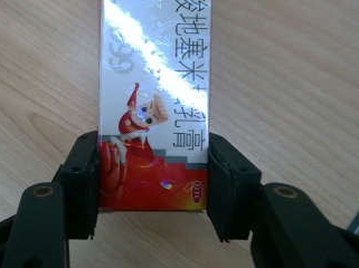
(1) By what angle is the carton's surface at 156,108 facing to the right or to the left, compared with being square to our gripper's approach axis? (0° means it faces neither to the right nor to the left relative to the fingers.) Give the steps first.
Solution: Normal (right, down, forward): (0.19, 0.00, -0.98)
Fingers: (-0.20, -0.31, 0.93)
Result: Left by 2 degrees.
